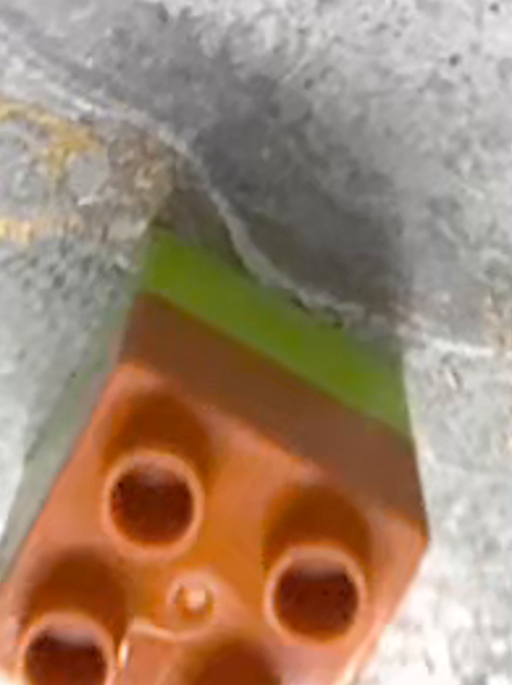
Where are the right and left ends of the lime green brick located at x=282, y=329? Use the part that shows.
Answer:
x=420, y=410 and x=146, y=250
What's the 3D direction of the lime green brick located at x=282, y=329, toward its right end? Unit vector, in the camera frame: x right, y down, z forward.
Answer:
[0.87, 0.46, 0.14]
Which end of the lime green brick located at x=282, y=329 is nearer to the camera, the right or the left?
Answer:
Left
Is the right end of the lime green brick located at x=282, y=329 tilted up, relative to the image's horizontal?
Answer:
No
